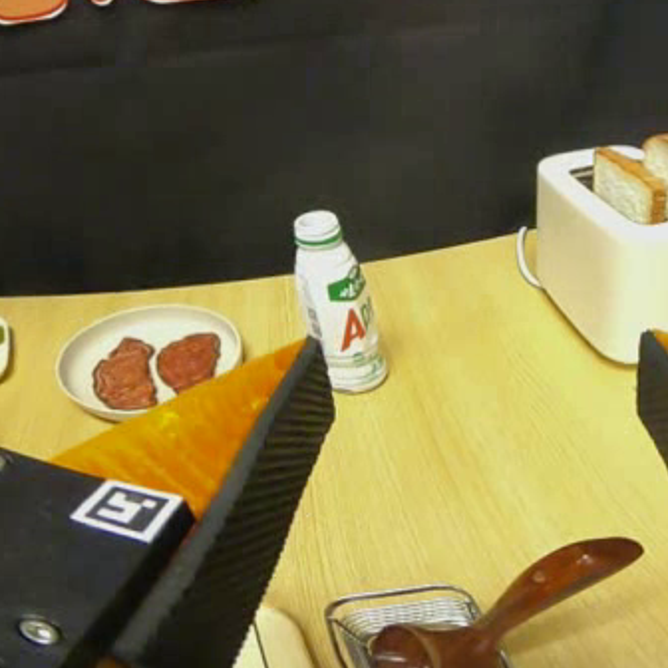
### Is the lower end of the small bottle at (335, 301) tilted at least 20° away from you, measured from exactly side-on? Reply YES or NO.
YES

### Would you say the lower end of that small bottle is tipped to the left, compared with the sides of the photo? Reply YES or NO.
NO

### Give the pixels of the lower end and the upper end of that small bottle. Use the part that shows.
(365, 390) and (308, 212)

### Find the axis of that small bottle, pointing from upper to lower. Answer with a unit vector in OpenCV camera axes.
x=0.23, y=0.83, z=0.51

